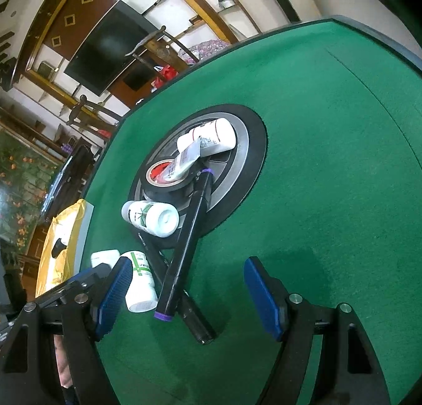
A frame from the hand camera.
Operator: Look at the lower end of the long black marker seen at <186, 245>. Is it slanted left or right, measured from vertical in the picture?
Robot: Left
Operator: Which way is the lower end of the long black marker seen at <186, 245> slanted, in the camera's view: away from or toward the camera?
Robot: Toward the camera
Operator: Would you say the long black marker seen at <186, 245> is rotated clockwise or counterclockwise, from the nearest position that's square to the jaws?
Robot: Clockwise
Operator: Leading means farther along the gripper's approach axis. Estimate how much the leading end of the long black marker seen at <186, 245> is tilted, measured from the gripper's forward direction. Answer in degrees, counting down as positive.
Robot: -50
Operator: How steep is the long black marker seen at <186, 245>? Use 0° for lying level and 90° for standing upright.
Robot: 4°
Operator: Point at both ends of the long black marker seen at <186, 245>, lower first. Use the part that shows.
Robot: <162, 320> and <209, 168>
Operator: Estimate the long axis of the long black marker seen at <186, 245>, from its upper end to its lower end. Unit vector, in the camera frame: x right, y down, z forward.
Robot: (-0.23, 0.85, -0.48)
